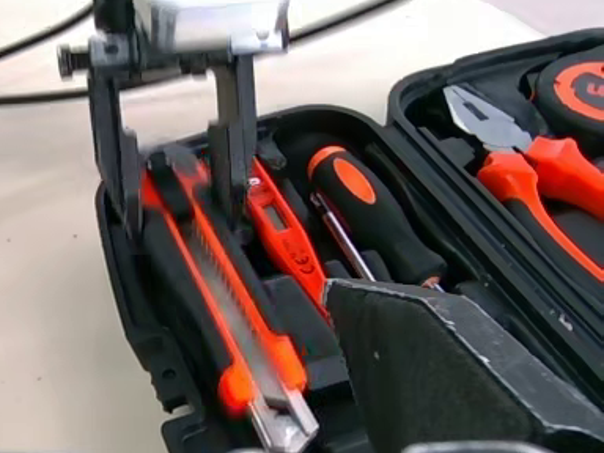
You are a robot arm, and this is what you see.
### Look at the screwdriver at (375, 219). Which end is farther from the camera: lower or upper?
The upper end.

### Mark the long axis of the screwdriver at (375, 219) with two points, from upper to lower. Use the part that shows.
(317, 152) and (436, 290)

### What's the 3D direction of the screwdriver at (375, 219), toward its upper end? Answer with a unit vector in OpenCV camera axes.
[-0.49, -0.68, 0.54]

